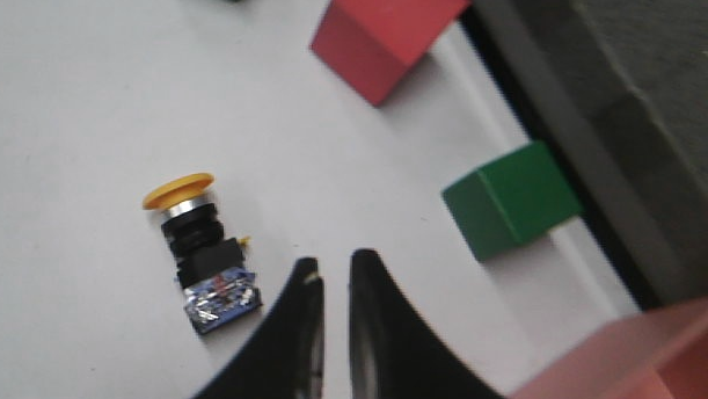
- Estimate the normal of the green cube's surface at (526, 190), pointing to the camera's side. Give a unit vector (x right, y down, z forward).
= [0.22, -0.20, -0.95]
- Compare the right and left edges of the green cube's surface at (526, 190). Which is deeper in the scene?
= right
